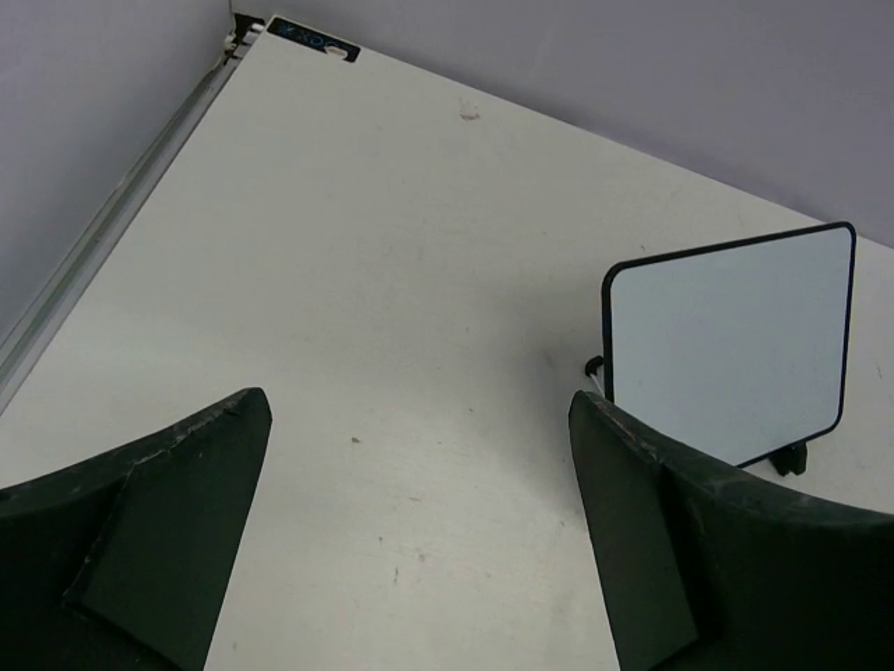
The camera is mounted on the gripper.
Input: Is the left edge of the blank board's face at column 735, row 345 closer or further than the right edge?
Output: closer
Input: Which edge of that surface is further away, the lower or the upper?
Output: lower
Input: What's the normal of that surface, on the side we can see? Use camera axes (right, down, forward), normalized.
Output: (0.40, 0.17, -0.90)
